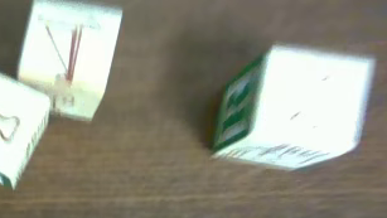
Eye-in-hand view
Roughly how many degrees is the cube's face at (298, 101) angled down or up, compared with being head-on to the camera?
14° up
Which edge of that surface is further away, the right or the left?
The right edge
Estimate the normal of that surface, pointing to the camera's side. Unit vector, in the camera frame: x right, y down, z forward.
[0.27, -0.22, -0.94]
